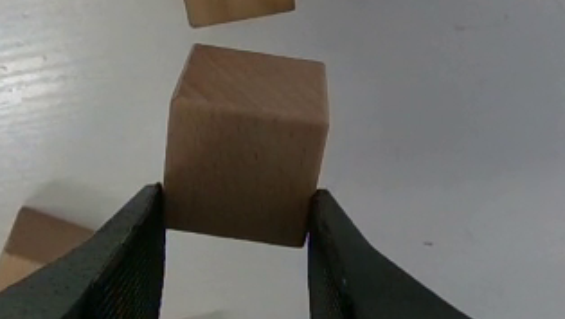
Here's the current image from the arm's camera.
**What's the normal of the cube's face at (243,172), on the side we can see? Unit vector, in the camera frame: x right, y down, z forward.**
x=-0.03, y=0.47, z=-0.88

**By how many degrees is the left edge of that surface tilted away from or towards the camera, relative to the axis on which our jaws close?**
3 degrees away from the camera

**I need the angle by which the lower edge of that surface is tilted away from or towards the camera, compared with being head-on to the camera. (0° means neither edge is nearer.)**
29 degrees away from the camera

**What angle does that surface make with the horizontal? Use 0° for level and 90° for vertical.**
9 degrees

